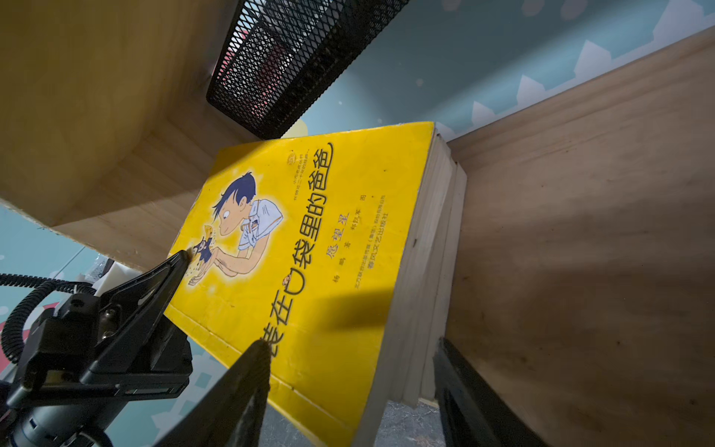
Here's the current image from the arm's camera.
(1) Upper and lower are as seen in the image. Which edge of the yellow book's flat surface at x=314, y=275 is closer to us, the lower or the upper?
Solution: the lower edge
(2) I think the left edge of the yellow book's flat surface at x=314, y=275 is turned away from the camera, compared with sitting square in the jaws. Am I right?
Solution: yes
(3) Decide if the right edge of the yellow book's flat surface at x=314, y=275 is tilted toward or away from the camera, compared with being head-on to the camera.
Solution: toward
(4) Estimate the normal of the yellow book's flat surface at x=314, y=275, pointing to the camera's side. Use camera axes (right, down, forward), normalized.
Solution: x=-0.48, y=-0.40, z=-0.78
